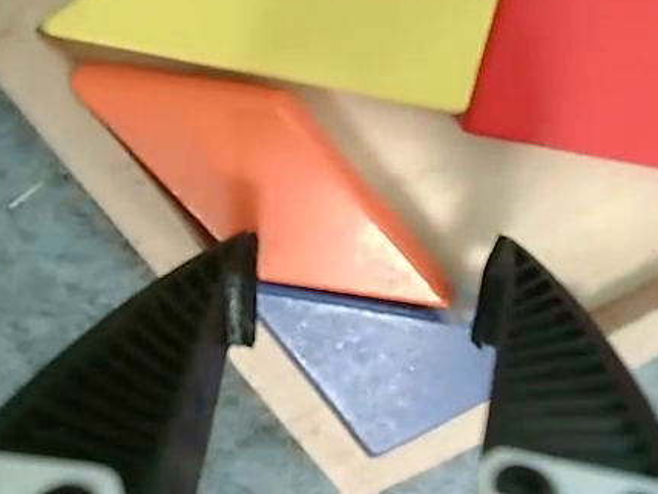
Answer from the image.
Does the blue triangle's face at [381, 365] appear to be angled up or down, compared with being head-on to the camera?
down
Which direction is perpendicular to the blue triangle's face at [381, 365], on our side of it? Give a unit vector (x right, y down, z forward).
(0.05, 0.49, -0.87)
